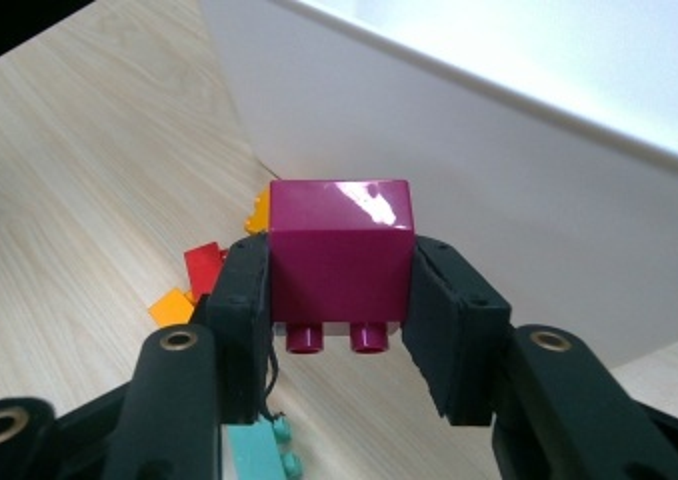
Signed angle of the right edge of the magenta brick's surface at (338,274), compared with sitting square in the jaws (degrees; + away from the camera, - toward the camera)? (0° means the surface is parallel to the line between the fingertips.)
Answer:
-4
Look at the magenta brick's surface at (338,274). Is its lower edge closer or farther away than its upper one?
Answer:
farther away
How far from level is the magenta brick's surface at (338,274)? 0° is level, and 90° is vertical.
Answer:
43°
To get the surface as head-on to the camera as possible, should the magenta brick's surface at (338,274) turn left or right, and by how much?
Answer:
turn it 1° left
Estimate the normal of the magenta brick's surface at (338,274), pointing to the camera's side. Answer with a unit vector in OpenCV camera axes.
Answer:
(0.02, 0.20, -0.98)
